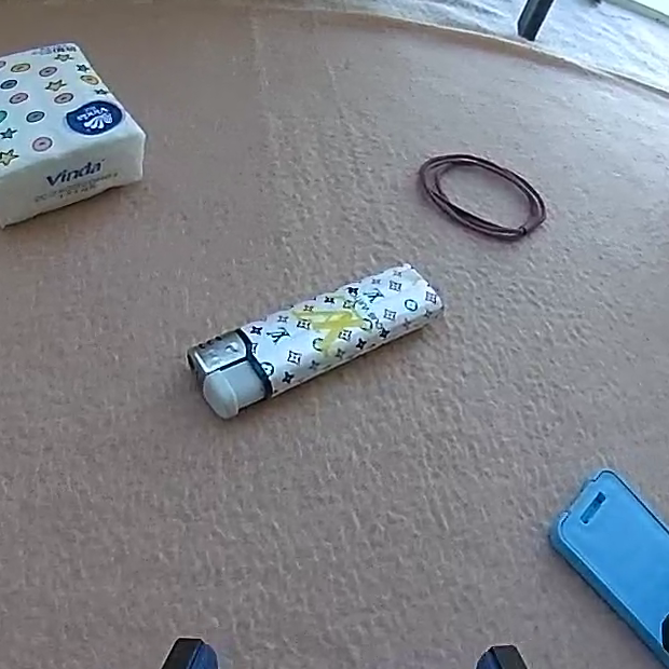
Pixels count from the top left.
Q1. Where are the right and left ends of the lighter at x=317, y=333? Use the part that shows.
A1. x=434, y=281 and x=201, y=390

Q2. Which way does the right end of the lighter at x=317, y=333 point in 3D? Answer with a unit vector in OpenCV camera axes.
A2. x=0.78, y=-0.37, z=0.51

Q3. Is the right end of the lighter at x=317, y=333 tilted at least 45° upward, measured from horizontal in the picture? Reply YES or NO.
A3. NO

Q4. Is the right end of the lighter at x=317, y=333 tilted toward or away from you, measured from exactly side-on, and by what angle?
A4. 31° away from me

